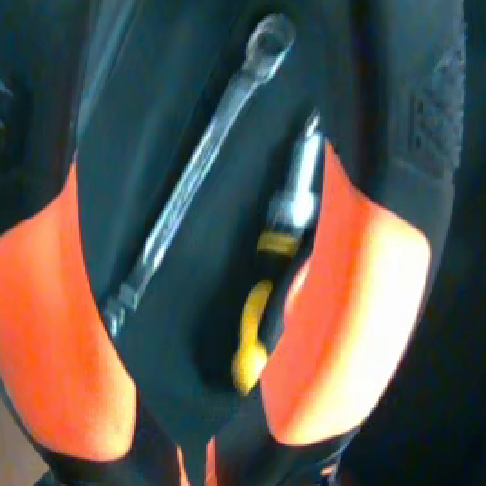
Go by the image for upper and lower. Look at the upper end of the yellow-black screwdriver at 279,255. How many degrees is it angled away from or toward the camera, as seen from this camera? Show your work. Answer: Ends: upper 320,114; lower 240,392
Axis, lower to upper (right, down, forward): x=0.27, y=-0.96, z=0.07
Result: away from the camera by 4°
